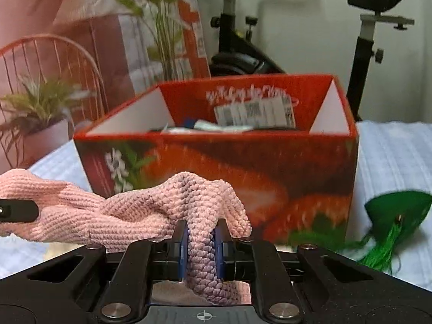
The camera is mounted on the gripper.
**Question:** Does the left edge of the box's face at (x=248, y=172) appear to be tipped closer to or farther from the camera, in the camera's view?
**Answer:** Farther.

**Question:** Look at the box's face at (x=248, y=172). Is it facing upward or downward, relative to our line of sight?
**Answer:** Down.

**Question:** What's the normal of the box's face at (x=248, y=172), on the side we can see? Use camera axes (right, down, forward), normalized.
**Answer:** x=-0.31, y=0.49, z=-0.82

